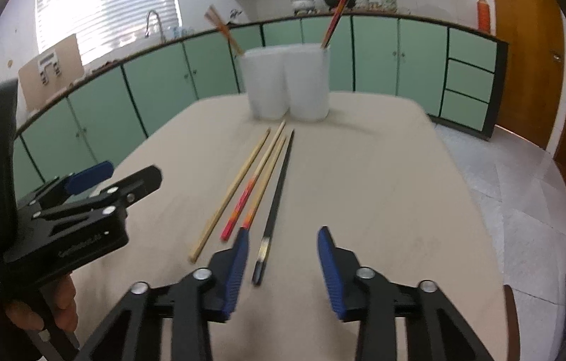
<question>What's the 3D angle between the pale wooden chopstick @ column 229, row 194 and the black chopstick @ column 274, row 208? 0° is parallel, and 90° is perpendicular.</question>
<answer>6 degrees</answer>
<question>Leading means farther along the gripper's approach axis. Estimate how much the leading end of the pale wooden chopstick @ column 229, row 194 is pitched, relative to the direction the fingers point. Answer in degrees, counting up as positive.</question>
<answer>25</answer>
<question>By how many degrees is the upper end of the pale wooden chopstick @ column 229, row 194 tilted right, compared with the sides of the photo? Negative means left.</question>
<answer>31</answer>
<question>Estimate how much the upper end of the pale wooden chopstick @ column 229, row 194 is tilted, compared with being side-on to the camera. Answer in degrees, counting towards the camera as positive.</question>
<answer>-43</answer>
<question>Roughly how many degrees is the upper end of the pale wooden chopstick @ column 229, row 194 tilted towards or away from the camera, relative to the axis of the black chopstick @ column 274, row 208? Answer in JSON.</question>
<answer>{"direction": "towards", "degrees": 4}</answer>
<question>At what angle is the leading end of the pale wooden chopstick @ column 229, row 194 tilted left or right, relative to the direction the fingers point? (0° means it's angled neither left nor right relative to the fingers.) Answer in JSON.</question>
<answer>{"direction": "right", "degrees": 16}</answer>
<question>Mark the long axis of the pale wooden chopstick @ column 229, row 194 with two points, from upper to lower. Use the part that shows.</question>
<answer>column 270, row 128 and column 190, row 261</answer>
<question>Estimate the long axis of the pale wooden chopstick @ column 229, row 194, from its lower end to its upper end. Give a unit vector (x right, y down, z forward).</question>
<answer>[0.25, -0.64, 0.73]</answer>
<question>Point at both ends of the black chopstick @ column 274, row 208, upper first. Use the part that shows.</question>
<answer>column 293, row 130 and column 255, row 285</answer>
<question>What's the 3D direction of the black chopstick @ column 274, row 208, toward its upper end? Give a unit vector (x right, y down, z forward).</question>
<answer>[0.15, -0.63, 0.76]</answer>
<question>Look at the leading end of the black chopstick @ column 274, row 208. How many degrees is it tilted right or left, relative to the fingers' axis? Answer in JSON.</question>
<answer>{"direction": "right", "degrees": 9}</answer>
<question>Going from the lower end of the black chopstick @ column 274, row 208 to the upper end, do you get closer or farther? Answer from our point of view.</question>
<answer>farther</answer>
